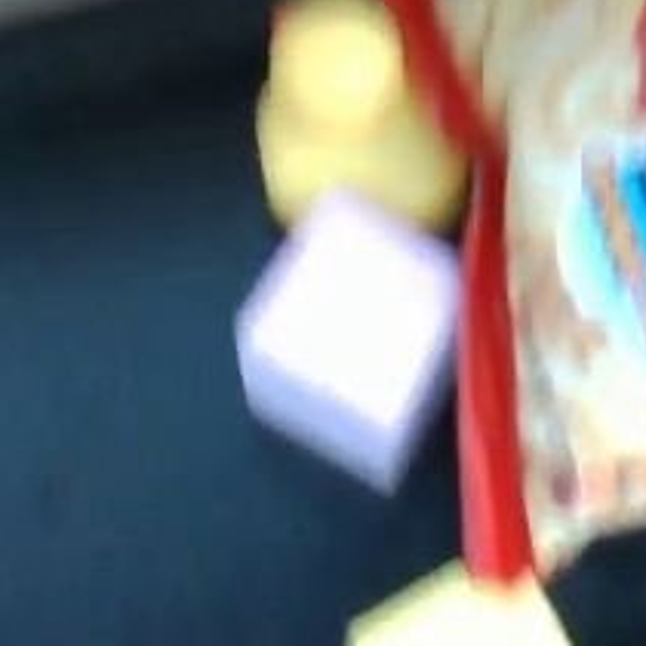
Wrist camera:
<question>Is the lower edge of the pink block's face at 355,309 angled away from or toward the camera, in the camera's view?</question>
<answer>toward the camera</answer>
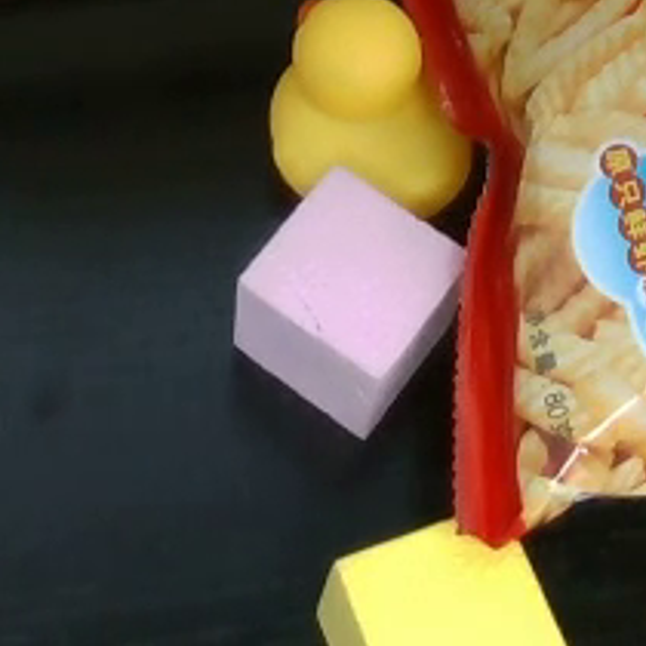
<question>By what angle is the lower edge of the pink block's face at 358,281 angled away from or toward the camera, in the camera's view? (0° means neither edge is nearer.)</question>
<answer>25° toward the camera</answer>
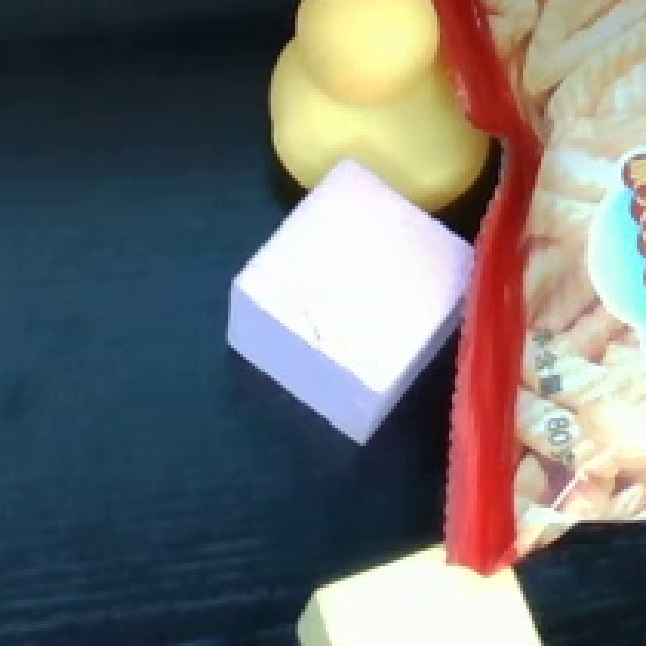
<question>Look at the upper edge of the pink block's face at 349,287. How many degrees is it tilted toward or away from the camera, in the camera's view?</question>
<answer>23° away from the camera</answer>
